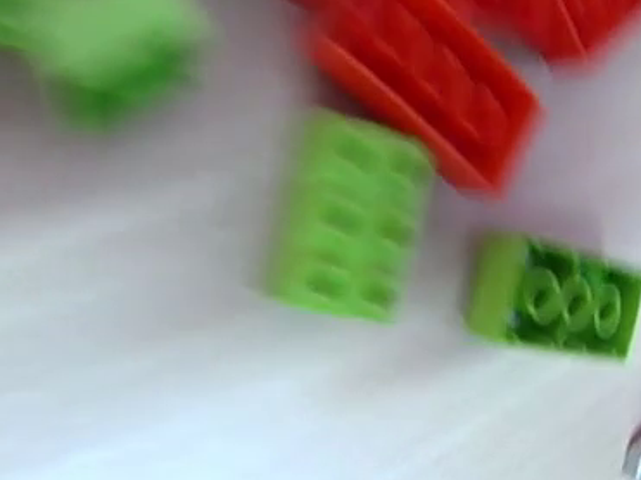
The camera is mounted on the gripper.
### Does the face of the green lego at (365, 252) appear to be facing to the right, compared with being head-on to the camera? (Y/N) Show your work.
Normal (right, down, forward): (0.36, 0.12, -0.93)
Result: Y

